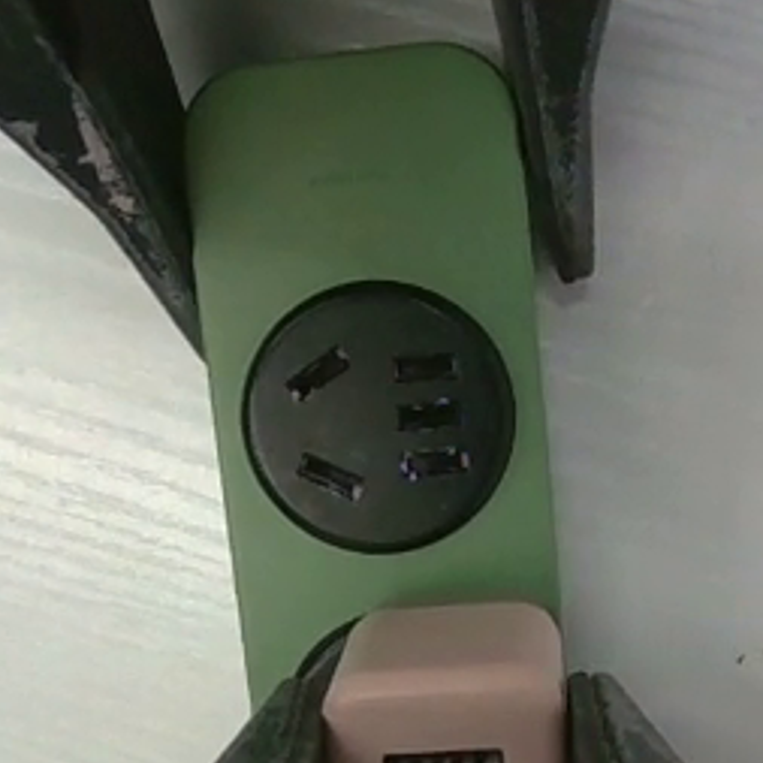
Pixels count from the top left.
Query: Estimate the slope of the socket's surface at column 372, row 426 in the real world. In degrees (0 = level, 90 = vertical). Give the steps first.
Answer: Normal (right, down, forward): [-0.07, 0.06, -1.00]
Up: [-0.11, 0.06, -0.99]
Result: 2°
